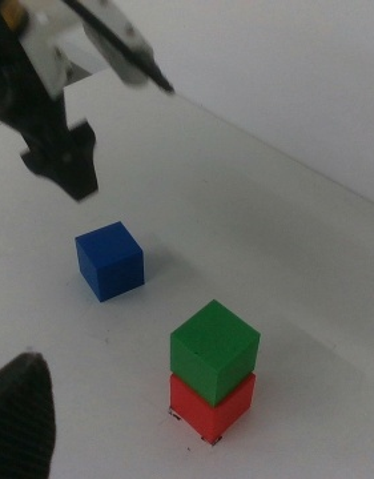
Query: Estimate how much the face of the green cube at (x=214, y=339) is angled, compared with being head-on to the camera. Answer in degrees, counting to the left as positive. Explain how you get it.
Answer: Normal (right, down, forward): (0.05, -0.70, -0.71)
Result: -6
